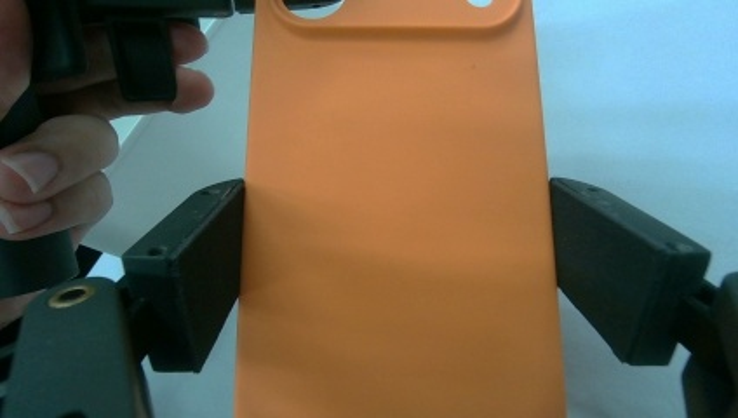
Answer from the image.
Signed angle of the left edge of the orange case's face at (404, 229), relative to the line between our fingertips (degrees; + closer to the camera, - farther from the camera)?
1

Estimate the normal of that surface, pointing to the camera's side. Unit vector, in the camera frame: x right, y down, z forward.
(0.03, -0.09, -1.00)

